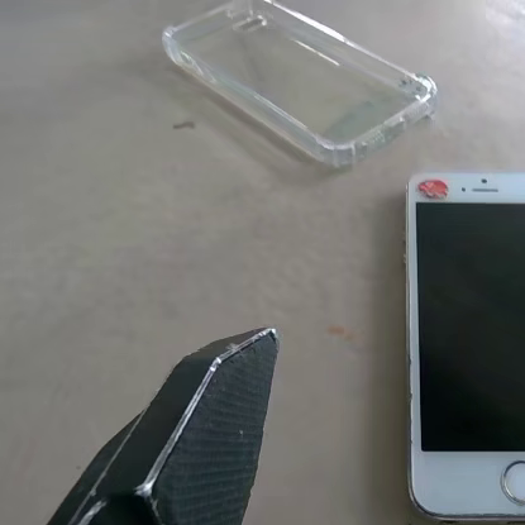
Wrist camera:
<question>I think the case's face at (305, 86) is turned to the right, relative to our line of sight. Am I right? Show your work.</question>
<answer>Normal (right, down, forward): x=-0.20, y=-0.60, z=-0.77
Result: Nope.</answer>
